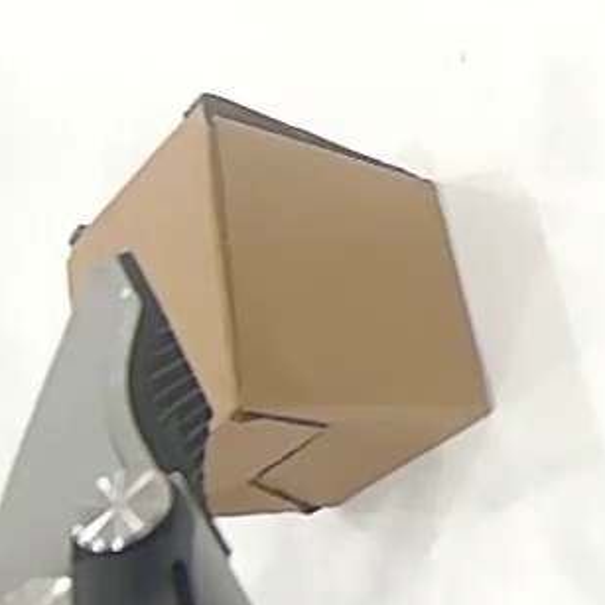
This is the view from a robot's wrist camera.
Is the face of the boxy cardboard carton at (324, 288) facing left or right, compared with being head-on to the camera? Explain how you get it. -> Normal (right, down, forward): [0.48, -0.39, -0.78]
Result: right
